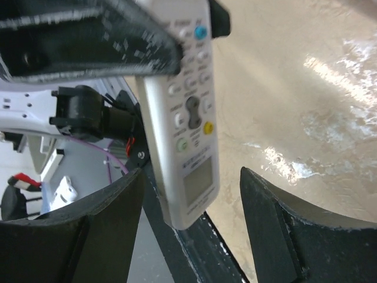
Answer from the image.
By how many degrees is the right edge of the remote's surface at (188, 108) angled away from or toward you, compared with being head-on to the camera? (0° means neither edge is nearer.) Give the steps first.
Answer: Normal (right, down, forward): [0.73, 0.27, -0.63]
Result: Away from me by 48 degrees
